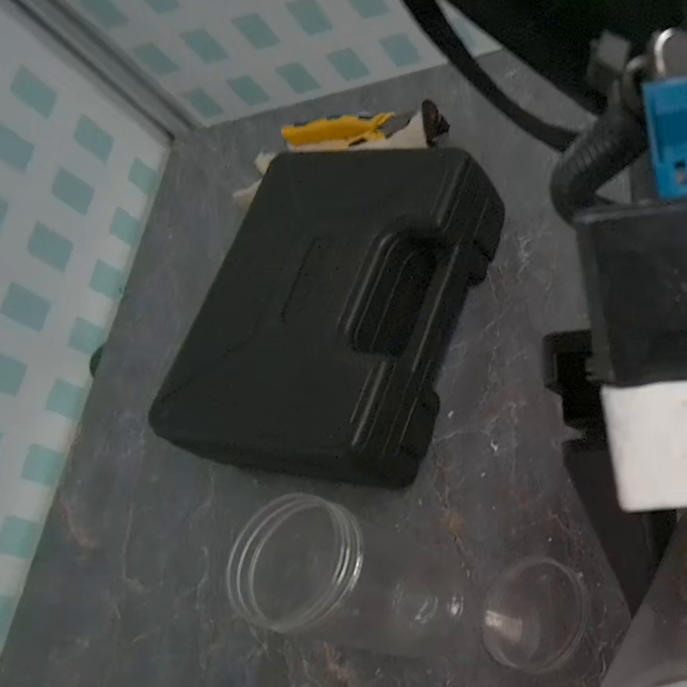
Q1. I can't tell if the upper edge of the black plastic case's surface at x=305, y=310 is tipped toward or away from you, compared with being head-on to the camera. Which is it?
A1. away

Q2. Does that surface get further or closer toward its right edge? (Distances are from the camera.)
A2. closer

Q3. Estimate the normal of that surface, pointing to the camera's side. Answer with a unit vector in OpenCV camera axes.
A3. [-0.61, -0.49, -0.62]

